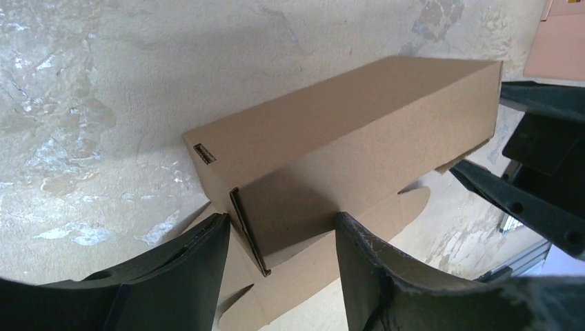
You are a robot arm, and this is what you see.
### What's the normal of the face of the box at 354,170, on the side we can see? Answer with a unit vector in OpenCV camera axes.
(0.46, 0.27, -0.84)

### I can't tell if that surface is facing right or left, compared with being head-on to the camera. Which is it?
Right.

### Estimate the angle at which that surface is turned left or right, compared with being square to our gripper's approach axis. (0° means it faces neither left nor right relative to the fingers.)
Right by 32°.

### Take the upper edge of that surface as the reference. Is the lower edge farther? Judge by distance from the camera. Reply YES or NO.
YES

